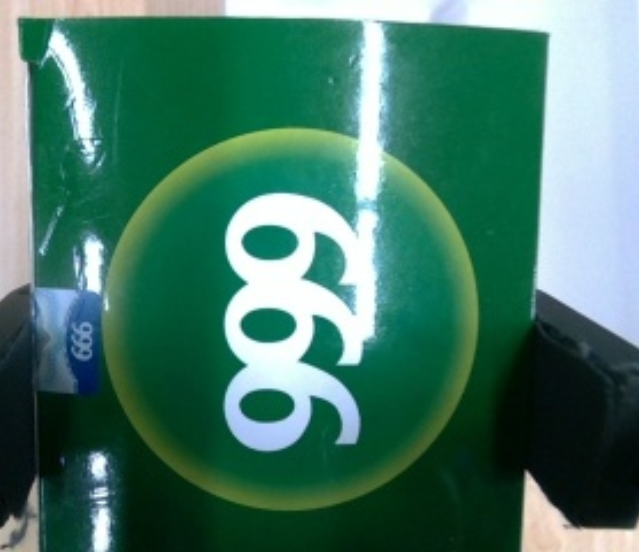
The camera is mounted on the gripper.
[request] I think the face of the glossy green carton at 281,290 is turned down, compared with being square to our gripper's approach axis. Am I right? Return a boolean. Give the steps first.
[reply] Normal (right, down, forward): (0.19, 0.08, -0.98)
Fingers: (-0.17, -0.31, 0.94)
Result: False
